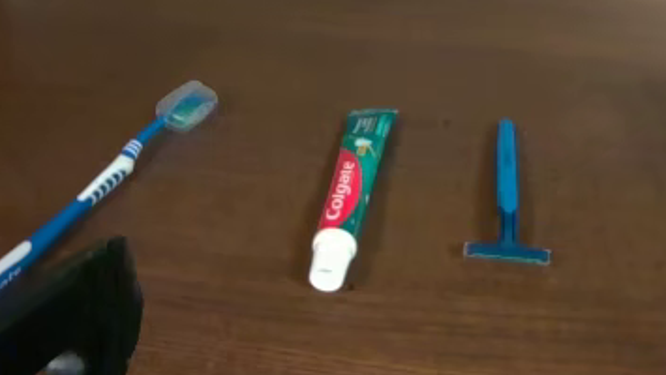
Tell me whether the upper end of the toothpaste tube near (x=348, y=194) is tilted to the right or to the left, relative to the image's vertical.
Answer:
to the right
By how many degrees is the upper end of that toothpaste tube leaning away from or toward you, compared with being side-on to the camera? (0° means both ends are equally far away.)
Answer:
away from me by 49°
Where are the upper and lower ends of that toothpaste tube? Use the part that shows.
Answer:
(x=374, y=104) and (x=321, y=290)
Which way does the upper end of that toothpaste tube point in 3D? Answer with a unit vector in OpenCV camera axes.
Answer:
x=0.20, y=-0.64, z=0.74
